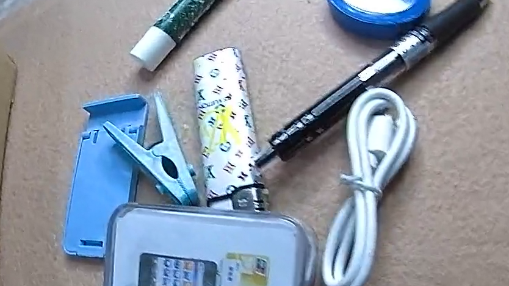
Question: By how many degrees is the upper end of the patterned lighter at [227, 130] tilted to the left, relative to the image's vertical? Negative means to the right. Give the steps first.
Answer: Ends: upper [219, 48]; lower [235, 213]
Result: 5

